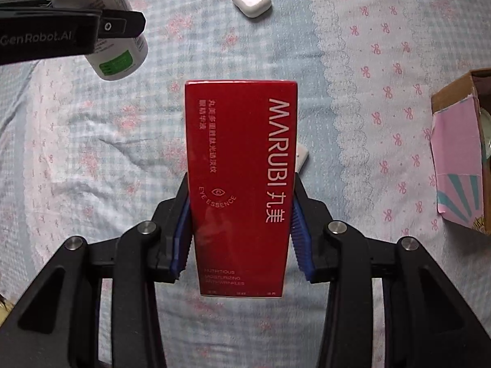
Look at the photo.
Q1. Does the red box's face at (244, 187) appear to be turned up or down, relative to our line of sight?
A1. Down

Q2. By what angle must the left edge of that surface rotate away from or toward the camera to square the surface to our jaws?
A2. Turn it toward the camera by 5 degrees

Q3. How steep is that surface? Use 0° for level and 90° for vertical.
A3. 17 degrees

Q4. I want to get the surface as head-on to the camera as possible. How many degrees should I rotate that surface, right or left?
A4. Turn it right by 4 degrees

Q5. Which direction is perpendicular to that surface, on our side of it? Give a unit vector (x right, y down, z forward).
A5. (-0.07, 0.35, -0.94)

